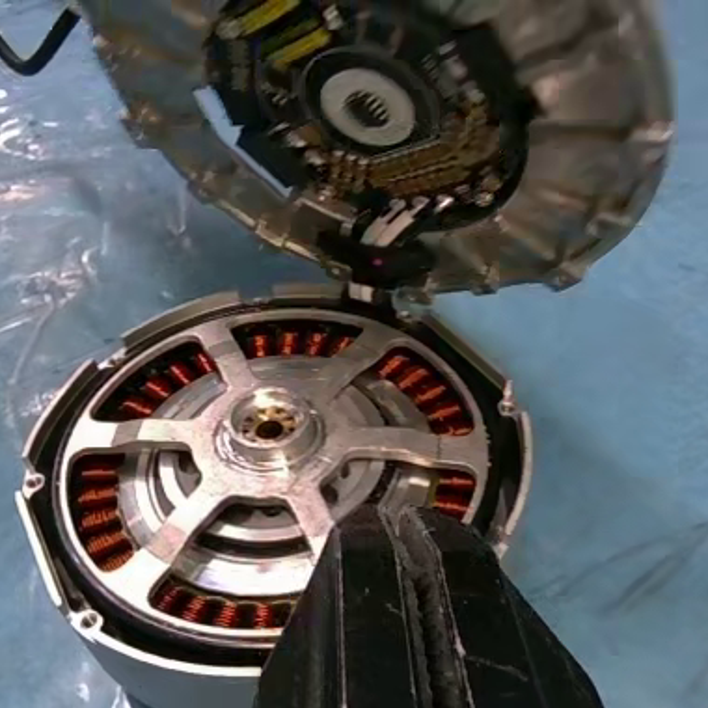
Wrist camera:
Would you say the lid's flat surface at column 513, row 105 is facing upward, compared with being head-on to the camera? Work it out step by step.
Normal (right, down, forward): x=-0.53, y=0.67, z=-0.52
Result: No.

